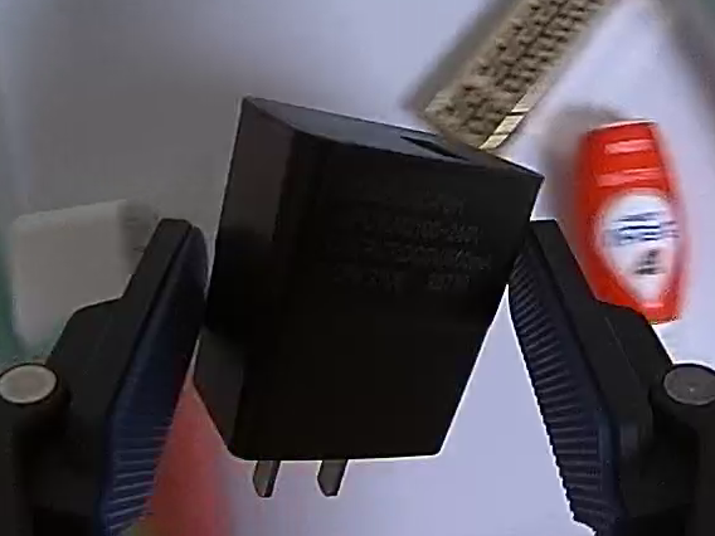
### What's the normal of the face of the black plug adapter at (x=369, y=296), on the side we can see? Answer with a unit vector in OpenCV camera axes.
(0.32, 0.37, -0.87)

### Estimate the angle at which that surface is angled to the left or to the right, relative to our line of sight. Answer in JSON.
{"direction": "right", "degrees": 21}

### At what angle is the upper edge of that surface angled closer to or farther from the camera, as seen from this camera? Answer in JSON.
{"direction": "closer", "degrees": 25}

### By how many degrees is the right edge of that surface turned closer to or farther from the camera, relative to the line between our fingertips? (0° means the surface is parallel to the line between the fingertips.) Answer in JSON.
{"direction": "farther", "degrees": 18}

